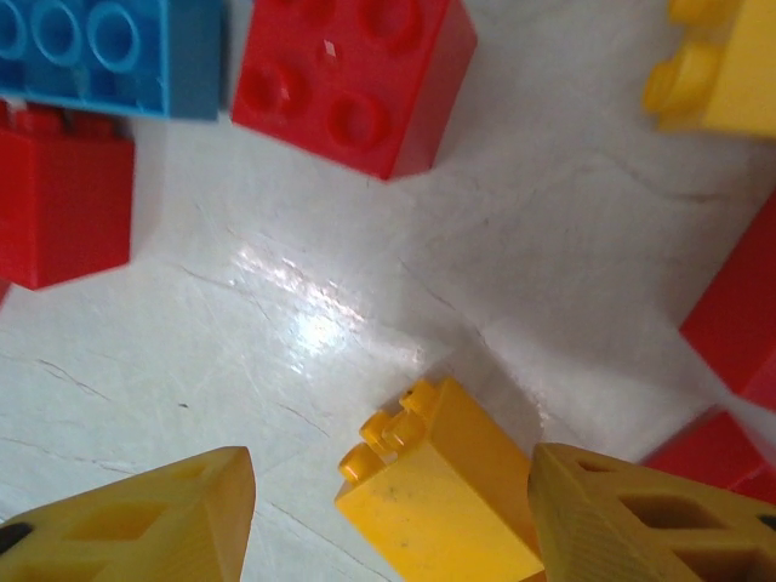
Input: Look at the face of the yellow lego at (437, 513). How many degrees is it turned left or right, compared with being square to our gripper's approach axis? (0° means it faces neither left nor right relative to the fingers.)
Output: 17 degrees left
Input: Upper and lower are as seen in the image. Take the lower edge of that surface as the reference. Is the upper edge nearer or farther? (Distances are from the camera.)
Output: Nearer
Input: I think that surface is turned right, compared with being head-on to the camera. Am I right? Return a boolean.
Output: False
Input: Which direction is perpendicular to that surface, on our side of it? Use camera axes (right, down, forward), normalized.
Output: (-0.28, 0.31, -0.91)
